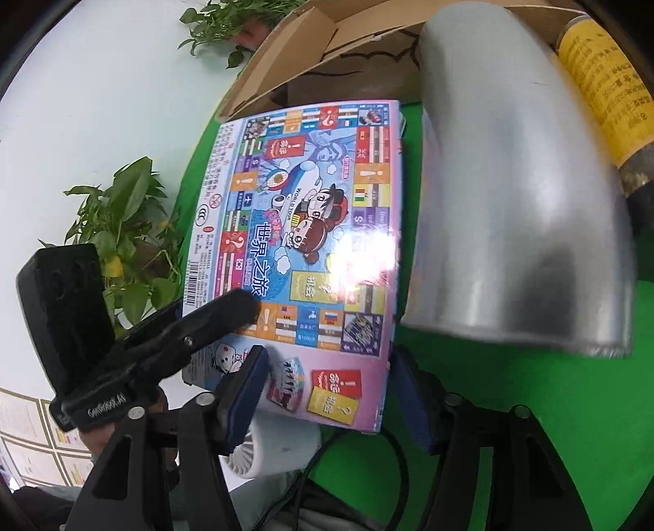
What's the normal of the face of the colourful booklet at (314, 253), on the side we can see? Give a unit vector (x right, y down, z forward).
x=-0.28, y=-0.14, z=-0.95
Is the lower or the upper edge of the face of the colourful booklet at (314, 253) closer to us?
Lower
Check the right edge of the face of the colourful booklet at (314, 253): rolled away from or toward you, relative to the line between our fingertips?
Toward
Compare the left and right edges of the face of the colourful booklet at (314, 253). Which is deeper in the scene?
Left
